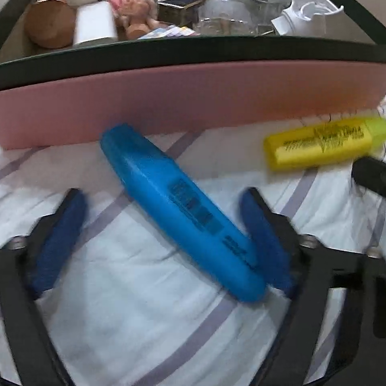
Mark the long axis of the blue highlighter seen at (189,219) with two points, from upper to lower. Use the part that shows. (110,127) and (273,304)
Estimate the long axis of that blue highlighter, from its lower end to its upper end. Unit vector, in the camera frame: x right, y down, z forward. x=-0.67, y=-0.73, z=0.13
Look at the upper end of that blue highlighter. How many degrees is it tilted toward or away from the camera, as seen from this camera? 4 degrees away from the camera
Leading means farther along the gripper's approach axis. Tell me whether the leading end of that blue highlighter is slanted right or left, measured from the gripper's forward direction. Left
